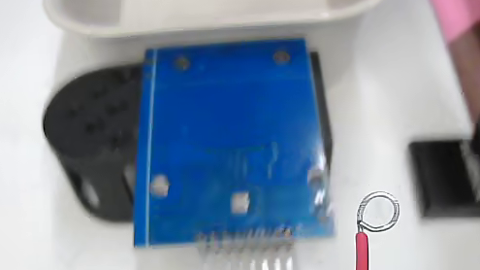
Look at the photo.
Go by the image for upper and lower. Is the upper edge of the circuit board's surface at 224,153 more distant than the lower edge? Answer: Yep.
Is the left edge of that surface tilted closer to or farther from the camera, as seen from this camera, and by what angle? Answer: 6 deg farther.
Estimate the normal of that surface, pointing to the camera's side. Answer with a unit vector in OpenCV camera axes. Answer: x=-0.06, y=-0.65, z=-0.76
